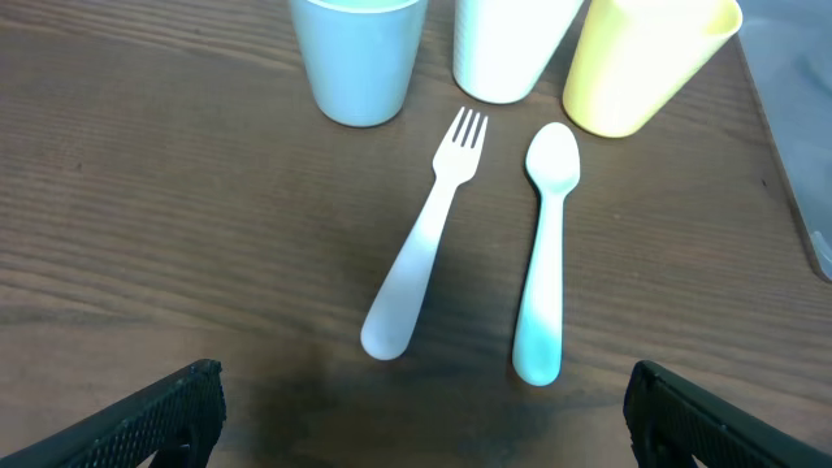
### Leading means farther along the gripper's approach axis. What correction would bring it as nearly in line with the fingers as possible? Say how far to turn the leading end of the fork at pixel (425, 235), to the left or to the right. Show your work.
Ends: upper (474, 111); lower (376, 358)
Axis, lower to upper (right, down, forward): x=0.32, y=-0.78, z=0.53
Fingers: x=0.01, y=-0.44, z=0.90
Result: turn it left by 21 degrees

